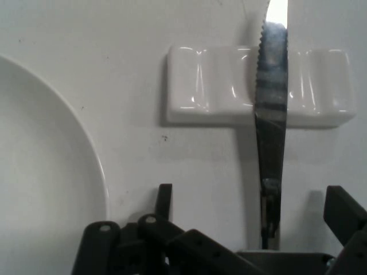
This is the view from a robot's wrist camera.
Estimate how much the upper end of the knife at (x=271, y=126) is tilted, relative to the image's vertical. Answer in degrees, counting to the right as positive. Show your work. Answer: Ends: upper (x=274, y=0); lower (x=269, y=249)
Result: 1
